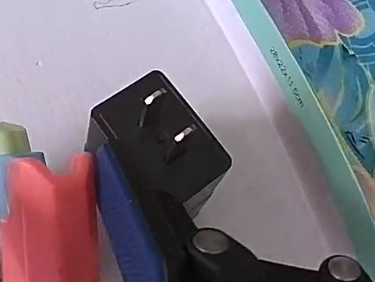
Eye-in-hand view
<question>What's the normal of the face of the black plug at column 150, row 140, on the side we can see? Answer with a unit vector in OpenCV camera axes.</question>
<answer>x=0.19, y=-0.32, z=-0.93</answer>
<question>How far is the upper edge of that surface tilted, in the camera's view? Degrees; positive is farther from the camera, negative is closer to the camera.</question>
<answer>19</answer>
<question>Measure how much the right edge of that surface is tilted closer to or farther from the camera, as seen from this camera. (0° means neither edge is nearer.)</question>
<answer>Farther from the camera by 7°.</answer>
